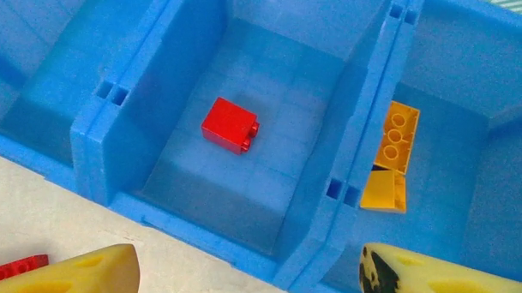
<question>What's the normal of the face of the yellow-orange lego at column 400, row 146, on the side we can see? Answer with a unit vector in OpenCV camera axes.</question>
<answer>(0.06, -0.29, -0.96)</answer>
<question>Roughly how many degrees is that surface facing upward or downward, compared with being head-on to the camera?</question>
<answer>Upward by 19°</answer>
